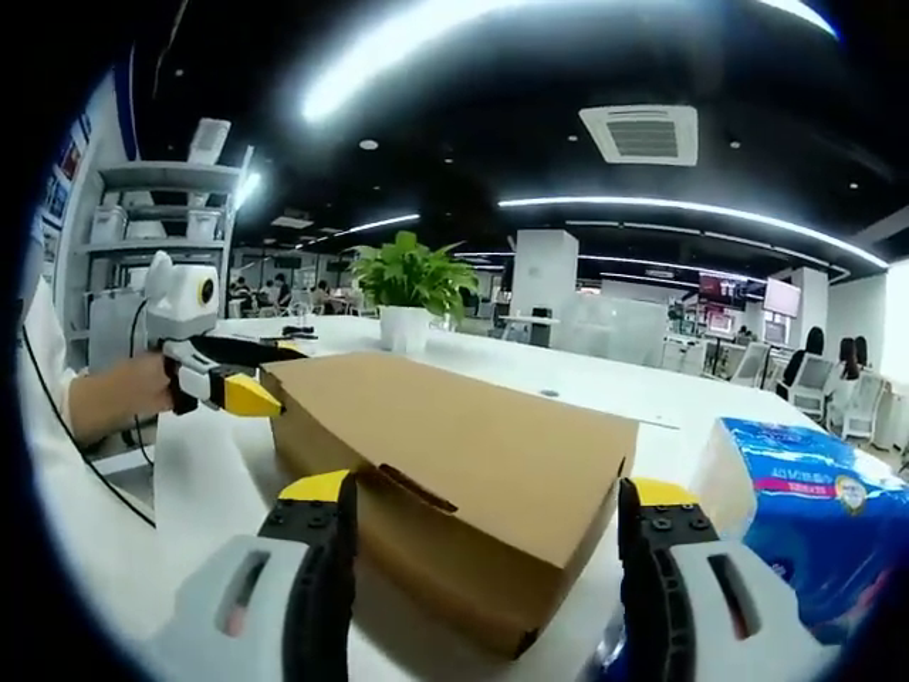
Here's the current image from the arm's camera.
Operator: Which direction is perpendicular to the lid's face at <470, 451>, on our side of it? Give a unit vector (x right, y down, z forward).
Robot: x=0.06, y=-0.99, z=-0.16
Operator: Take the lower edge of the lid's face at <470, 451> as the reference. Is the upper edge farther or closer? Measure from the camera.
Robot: Farther.
